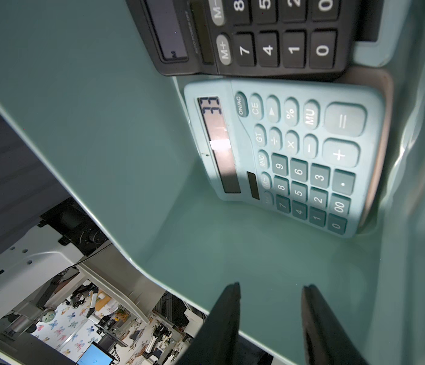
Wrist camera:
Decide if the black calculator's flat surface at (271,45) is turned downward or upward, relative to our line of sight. down
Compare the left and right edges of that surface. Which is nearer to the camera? right
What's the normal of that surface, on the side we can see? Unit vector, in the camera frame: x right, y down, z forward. [-0.58, 0.61, -0.54]
